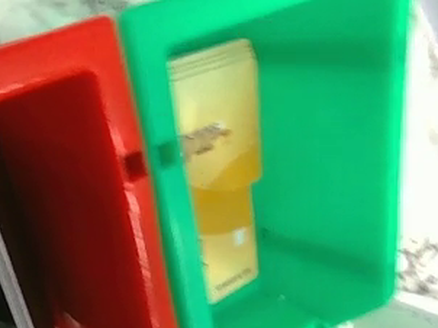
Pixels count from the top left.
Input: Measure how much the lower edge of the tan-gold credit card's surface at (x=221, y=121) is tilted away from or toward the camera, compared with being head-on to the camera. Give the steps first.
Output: Normal (right, down, forward): (0.66, 0.14, -0.73)
Result: away from the camera by 7 degrees
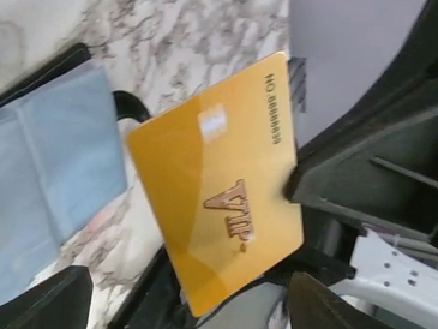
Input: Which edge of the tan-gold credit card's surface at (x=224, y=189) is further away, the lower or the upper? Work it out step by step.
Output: Normal (right, down, forward): (0.51, 0.37, -0.78)
Result: the lower edge
